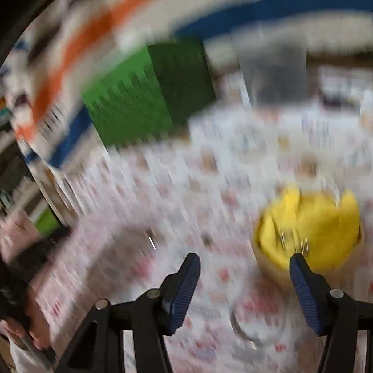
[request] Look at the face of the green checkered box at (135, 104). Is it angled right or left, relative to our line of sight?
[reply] left
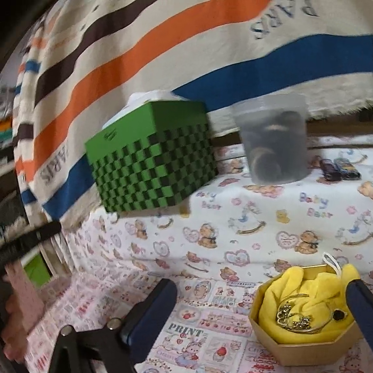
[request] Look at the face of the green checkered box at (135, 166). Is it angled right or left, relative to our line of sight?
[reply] left
